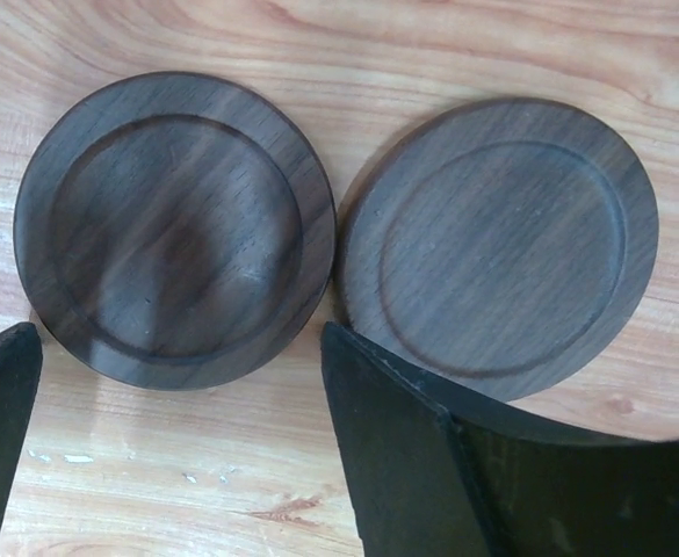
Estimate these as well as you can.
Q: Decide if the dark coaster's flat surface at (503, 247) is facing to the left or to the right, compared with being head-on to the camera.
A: to the right
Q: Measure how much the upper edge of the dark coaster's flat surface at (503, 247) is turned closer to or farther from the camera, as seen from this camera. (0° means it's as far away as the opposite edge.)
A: closer to the camera by 13°
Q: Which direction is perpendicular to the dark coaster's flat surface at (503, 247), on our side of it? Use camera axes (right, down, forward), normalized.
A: (0.28, 0.25, -0.93)
